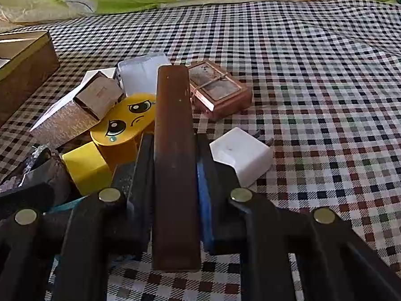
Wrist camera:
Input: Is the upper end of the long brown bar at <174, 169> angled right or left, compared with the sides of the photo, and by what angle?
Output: 2° left
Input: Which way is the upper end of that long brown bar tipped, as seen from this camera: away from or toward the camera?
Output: away from the camera
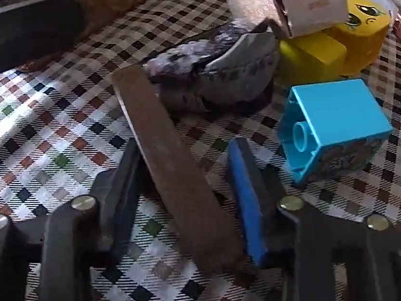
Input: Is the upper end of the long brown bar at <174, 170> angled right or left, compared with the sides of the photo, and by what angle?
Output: 27° left
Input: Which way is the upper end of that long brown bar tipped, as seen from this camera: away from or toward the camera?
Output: away from the camera
